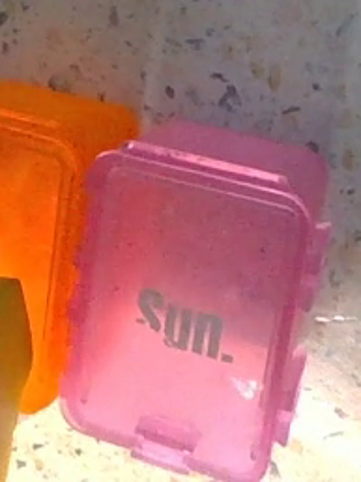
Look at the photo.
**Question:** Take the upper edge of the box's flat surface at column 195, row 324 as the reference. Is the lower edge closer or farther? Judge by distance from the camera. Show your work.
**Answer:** Normal (right, down, forward): (-0.32, 0.34, -0.88)
Result: Farther

